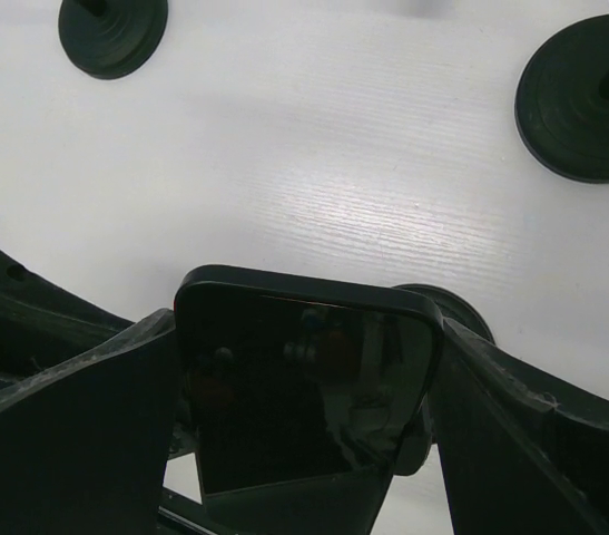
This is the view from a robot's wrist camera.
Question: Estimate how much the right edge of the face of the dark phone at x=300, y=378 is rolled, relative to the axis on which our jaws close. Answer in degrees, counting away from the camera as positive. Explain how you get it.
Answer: Normal (right, down, forward): (-0.11, 0.50, -0.86)
Line between the fingertips: (1.00, 0.01, -0.02)
Result: -5

